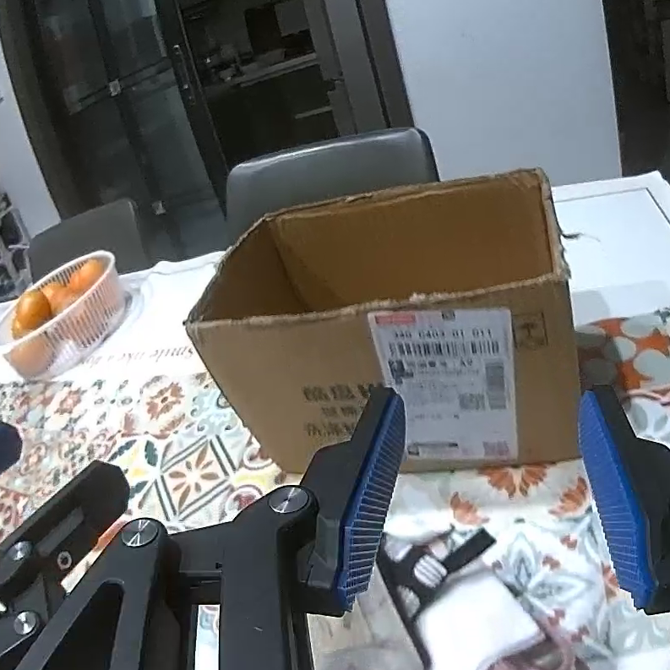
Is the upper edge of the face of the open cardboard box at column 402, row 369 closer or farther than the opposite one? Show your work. Normal (right, down, forward): (-0.26, 0.66, -0.71)
Result: closer
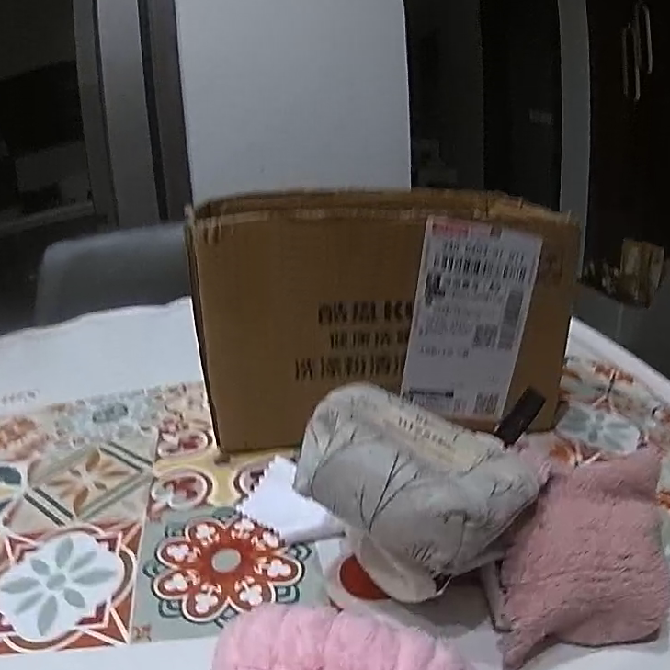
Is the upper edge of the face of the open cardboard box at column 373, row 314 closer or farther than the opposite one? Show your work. Normal (right, down, forward): (0.14, 0.34, -0.93)
Result: closer
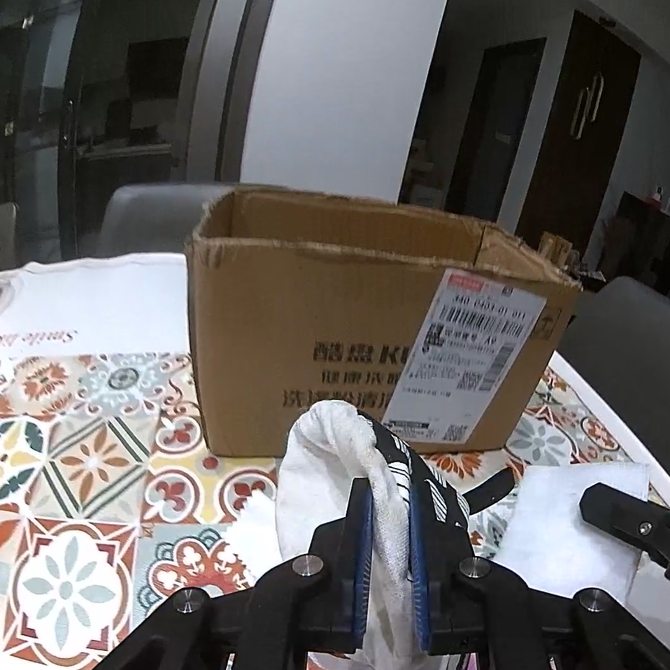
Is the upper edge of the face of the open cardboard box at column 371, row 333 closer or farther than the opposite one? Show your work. Normal (right, down, forward): (0.12, 0.52, -0.84)
Result: closer
